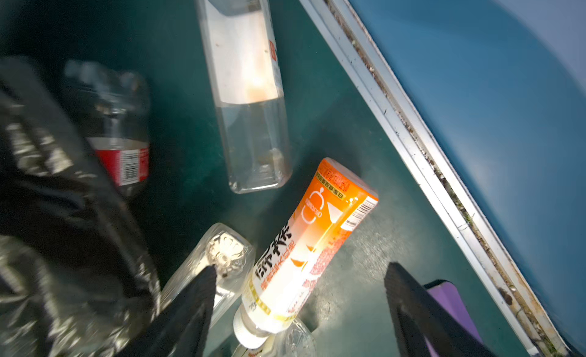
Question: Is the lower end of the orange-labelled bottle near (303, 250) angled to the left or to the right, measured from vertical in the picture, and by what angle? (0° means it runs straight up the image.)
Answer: Left by 34 deg.

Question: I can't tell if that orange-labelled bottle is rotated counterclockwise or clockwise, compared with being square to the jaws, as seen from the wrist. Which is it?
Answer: CW.

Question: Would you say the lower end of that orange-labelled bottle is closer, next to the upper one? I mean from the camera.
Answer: No.

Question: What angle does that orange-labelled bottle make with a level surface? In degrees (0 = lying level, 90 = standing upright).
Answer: 1 deg.

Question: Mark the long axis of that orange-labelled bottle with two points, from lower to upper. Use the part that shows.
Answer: (237, 348) and (354, 173)

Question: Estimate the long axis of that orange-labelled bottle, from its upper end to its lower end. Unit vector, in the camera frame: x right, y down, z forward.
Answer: [-0.54, 0.81, 0.22]

